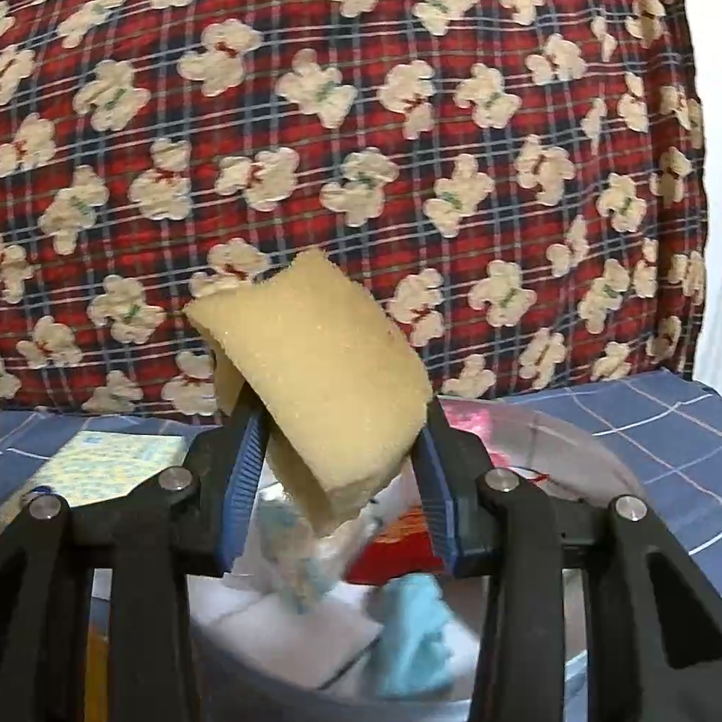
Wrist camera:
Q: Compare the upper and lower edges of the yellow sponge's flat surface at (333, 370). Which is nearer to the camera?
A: the lower edge
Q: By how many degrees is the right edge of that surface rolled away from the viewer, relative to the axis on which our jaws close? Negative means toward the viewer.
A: 6
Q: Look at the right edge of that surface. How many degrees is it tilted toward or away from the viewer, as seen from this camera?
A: away from the viewer by 7 degrees
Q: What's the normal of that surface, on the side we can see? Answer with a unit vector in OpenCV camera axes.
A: x=0.16, y=-0.45, z=-0.88
